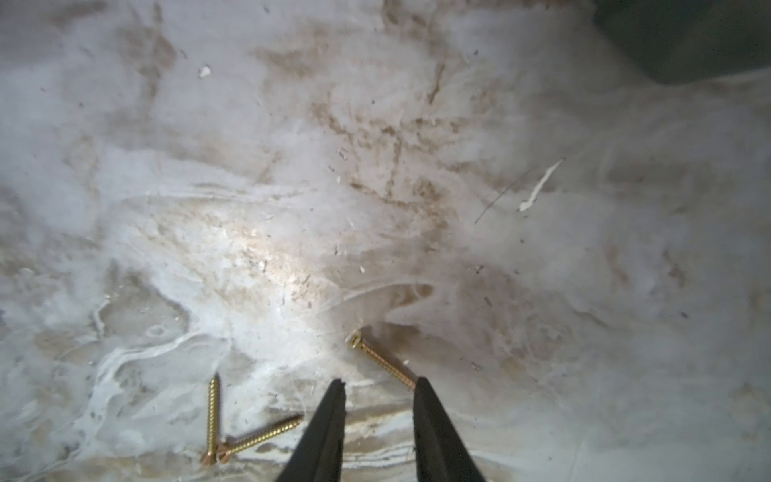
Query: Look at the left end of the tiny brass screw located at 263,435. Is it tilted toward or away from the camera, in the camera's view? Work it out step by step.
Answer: Ends: left 217,457; right 303,417
Axis, right to left (right, down, forward): (-0.90, 0.44, 0.07)
Result: away from the camera
